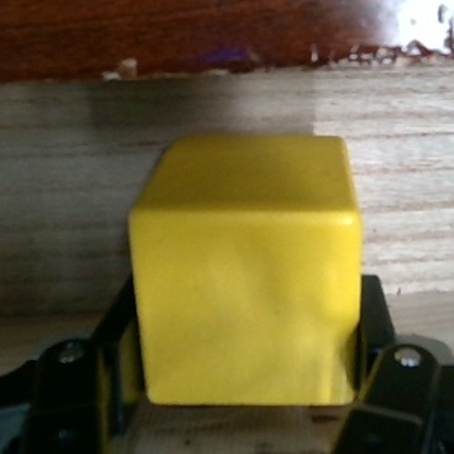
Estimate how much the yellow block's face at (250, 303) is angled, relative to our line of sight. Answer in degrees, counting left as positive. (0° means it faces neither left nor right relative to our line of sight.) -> 5
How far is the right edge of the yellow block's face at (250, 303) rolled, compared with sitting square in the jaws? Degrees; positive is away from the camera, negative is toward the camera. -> 0
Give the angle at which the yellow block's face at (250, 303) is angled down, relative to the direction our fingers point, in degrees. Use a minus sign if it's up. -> 5
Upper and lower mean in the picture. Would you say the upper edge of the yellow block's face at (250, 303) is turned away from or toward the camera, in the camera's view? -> Toward.
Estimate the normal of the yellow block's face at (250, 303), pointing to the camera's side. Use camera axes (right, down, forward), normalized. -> x=-0.11, y=0.42, z=-0.90
